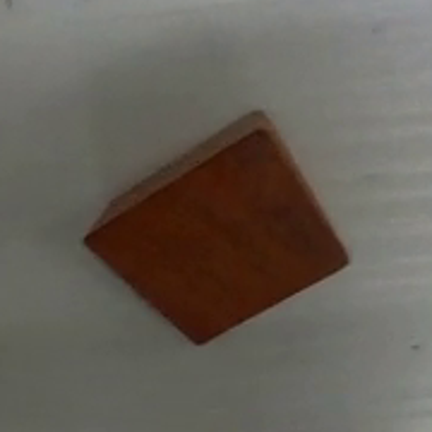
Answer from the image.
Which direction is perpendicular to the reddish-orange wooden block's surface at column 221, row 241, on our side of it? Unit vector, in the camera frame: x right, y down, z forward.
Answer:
[0.31, 0.71, -0.63]
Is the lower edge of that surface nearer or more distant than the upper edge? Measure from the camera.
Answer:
More distant
